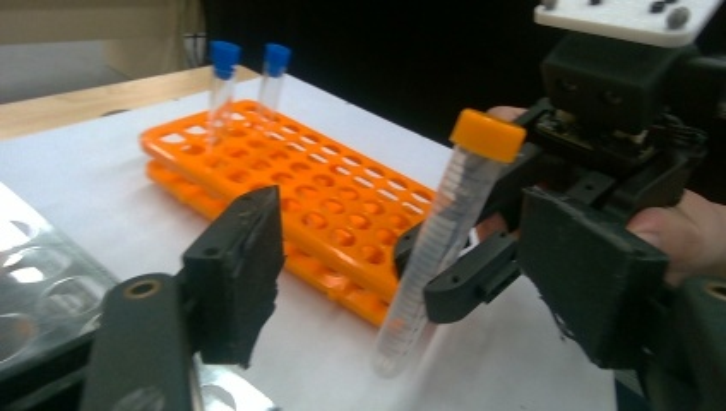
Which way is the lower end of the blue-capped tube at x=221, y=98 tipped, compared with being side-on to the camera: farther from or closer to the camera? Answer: farther
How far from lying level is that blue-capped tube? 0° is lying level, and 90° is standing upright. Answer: 85°
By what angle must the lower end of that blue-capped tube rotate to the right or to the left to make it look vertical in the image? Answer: turn it right by 7°
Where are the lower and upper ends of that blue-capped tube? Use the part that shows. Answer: x=214, y=150 and x=227, y=42
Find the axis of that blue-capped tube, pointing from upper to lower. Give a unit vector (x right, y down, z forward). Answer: [-0.31, 0.78, 0.54]
